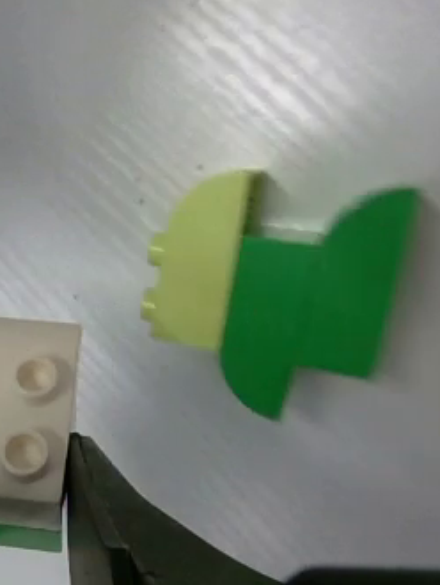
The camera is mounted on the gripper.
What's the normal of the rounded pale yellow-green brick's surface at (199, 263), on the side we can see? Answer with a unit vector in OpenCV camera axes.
x=-0.16, y=0.17, z=-0.97
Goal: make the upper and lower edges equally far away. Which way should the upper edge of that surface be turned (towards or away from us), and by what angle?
turn it 8 deg away from us
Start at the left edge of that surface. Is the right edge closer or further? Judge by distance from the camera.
closer
